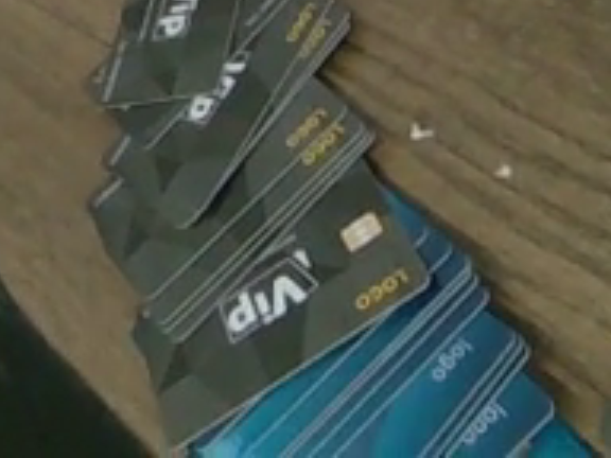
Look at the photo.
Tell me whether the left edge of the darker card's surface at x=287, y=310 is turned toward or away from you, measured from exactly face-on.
Away from me
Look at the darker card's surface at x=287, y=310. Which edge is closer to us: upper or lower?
The lower edge
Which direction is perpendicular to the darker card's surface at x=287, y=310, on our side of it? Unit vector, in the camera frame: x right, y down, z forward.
(-0.55, -0.53, -0.65)
